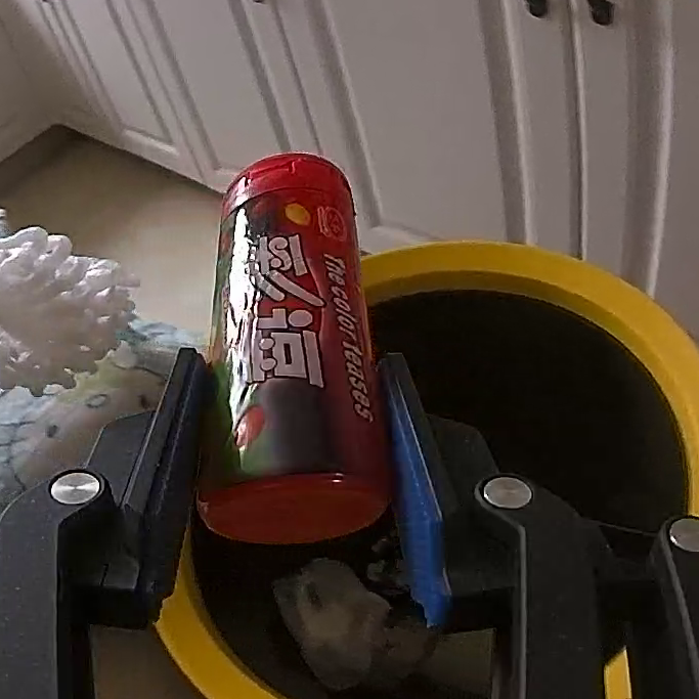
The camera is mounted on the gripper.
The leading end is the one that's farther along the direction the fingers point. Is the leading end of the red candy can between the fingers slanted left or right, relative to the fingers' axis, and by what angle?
left by 2°
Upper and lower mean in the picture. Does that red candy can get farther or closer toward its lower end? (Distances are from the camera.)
closer
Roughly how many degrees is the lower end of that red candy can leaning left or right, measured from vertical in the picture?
right by 2°
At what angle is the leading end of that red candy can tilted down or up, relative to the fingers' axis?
up by 31°
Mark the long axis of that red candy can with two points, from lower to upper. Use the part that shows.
(294, 543) and (283, 154)
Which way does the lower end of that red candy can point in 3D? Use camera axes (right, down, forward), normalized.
x=0.08, y=0.84, z=-0.53
